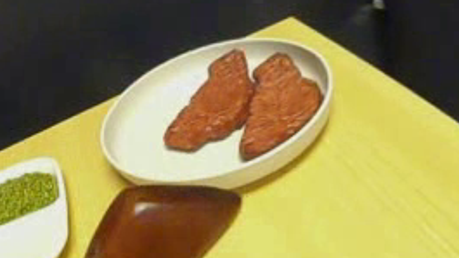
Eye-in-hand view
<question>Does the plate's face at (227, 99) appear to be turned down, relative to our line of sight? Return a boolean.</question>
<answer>False</answer>
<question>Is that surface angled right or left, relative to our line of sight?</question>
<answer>Left.</answer>
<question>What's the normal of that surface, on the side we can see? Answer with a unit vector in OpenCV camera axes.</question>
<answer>(-0.39, -0.69, -0.61)</answer>
